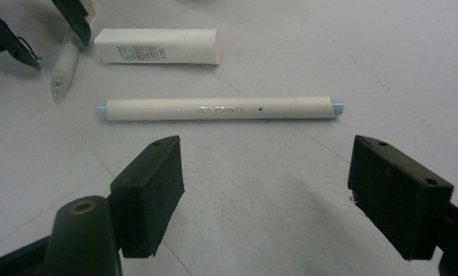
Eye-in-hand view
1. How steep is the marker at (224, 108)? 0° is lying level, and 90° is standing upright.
0°.
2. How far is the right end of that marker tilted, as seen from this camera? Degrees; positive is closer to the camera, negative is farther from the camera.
6
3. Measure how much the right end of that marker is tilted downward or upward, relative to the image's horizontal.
1° up.
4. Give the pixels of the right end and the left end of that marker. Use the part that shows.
(343, 106) and (97, 110)
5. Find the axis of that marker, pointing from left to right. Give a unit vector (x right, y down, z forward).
[1.00, -0.02, -0.06]
